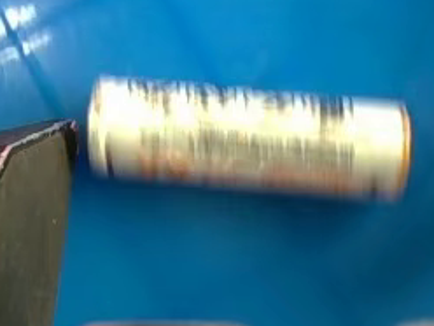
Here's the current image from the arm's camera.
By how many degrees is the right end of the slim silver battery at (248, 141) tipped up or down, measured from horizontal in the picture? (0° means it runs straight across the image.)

6 deg down

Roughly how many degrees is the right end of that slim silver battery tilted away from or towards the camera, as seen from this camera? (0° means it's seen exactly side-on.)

3 deg towards

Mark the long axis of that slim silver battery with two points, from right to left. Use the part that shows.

(411, 158) and (85, 124)

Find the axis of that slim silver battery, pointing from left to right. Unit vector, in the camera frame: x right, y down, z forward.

(0.99, 0.10, -0.10)

